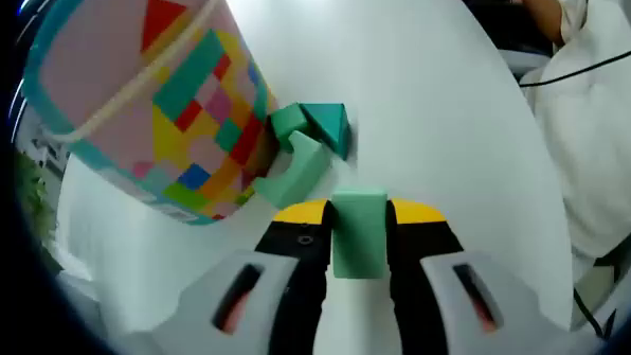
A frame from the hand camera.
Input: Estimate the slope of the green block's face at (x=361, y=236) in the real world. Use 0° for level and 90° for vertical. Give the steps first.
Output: Normal (right, down, forward): [-0.26, 0.04, -0.96]
Up: [-0.26, -0.34, -0.91]
Result: 22 degrees
